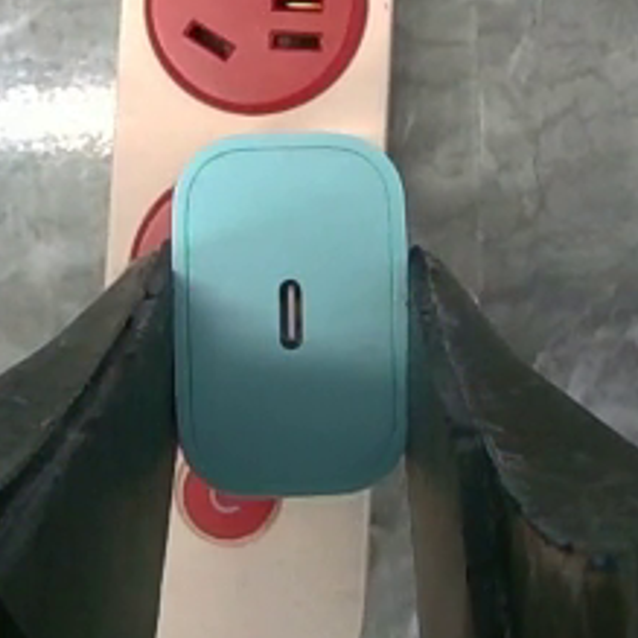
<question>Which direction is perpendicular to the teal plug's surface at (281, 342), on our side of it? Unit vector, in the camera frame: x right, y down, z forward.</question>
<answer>x=0.02, y=0.17, z=-0.98</answer>
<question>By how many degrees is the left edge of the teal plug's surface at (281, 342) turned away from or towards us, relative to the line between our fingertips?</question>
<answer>towards by 3 deg</answer>
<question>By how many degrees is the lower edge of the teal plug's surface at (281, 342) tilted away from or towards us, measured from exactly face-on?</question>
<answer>away by 11 deg</answer>
